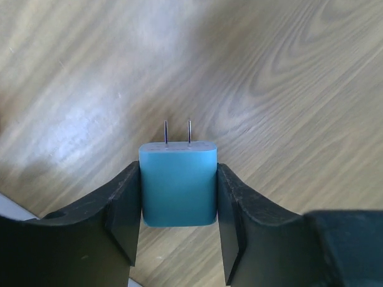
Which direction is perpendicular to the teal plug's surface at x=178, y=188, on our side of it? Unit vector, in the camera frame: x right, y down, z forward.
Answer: (0.04, 0.15, -0.99)
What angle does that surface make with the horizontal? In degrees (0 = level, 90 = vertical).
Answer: 7 degrees
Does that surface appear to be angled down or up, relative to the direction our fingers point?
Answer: Up
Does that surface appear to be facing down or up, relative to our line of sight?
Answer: Down
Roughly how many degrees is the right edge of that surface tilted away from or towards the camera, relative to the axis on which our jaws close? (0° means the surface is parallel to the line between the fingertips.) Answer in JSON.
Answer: {"direction": "away", "degrees": 2}
